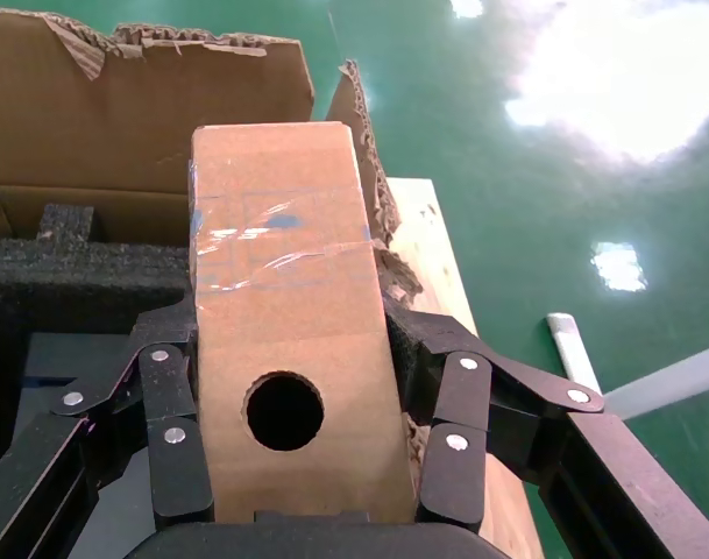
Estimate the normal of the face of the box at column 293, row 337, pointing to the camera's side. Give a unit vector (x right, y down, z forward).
[0.24, -0.35, -0.91]
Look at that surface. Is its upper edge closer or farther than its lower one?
Farther.
